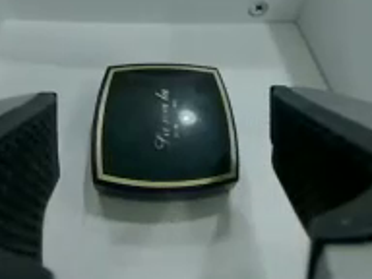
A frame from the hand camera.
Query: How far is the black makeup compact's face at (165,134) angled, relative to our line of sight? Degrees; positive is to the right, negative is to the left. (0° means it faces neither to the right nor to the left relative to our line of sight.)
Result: 4
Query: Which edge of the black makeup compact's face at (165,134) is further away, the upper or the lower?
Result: upper
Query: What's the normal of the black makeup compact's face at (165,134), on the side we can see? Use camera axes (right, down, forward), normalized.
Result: (0.12, -0.38, -0.92)
